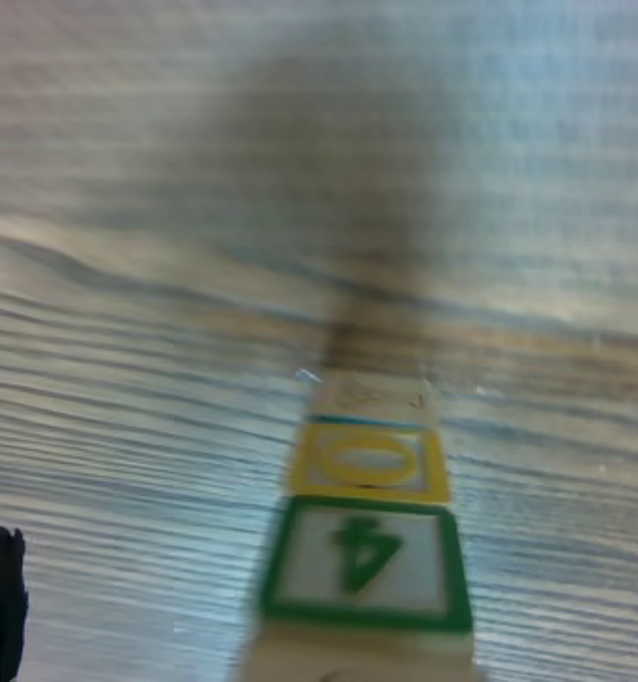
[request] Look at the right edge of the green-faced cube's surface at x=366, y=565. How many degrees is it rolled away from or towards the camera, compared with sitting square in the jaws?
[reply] away by 3°
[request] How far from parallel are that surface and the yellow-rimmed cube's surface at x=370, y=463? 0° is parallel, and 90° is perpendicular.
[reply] 1°
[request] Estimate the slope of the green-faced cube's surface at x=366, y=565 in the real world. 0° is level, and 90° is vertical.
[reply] 88°
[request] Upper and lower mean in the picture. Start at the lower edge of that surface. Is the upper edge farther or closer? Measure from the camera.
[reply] farther
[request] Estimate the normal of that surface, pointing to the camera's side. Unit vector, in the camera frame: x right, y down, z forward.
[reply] x=0.04, y=-0.94, z=-0.33
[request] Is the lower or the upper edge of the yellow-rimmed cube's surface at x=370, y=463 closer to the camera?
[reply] lower
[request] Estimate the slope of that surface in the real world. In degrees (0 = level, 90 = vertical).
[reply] 88°
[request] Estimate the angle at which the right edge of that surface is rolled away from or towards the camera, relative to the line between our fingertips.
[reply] away by 3°
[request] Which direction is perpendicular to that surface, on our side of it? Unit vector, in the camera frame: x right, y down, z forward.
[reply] x=0.04, y=-0.95, z=-0.32
